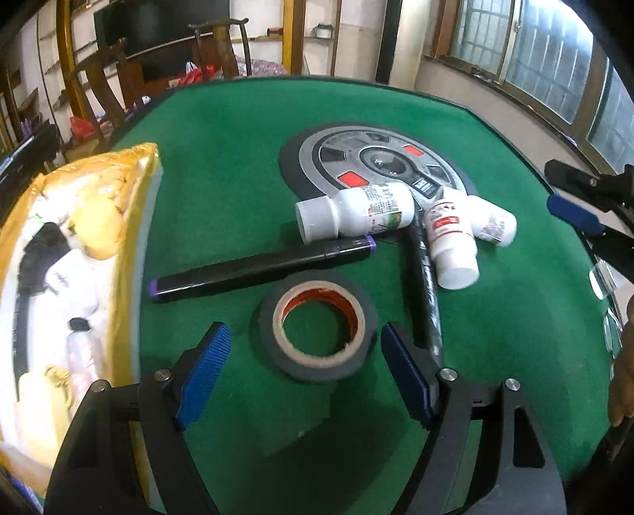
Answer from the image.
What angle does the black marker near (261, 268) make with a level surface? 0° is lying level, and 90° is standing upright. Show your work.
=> Ends: right (375, 242); left (149, 294)
Axis, left to right (right, down, forward): (0.95, -0.22, 0.23)
Up: (0.09, -0.59, -0.80)
Result: 2°.
